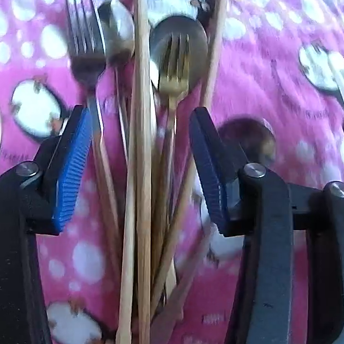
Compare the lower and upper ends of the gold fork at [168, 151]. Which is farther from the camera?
The upper end
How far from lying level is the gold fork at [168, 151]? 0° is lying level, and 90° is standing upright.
2 degrees
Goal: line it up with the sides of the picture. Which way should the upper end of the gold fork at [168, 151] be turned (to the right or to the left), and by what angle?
Turn it to the left by 6 degrees
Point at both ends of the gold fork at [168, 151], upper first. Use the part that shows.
[178, 33] and [153, 267]
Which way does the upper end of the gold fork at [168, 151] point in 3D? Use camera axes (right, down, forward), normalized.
x=0.09, y=-0.99, z=0.09
